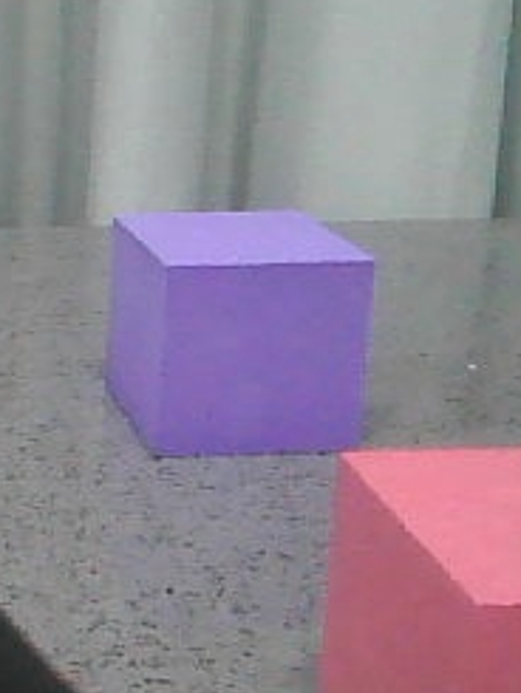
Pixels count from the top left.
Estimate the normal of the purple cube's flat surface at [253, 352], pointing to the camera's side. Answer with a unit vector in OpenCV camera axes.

(0.33, 0.34, -0.88)

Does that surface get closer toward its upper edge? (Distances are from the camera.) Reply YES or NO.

YES

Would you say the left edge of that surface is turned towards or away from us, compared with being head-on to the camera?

Towards us

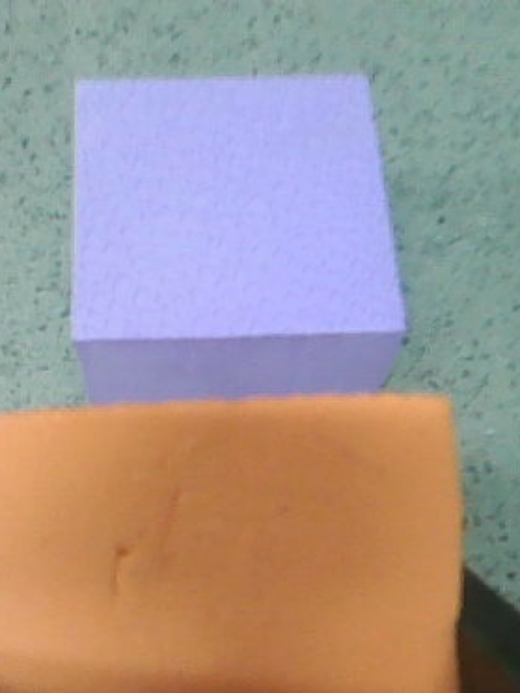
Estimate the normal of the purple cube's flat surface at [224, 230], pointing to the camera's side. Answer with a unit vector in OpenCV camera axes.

(0.05, -0.48, -0.88)

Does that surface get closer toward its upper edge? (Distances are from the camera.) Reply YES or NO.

NO

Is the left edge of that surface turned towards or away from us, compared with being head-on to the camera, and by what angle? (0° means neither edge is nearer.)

1 degree towards us

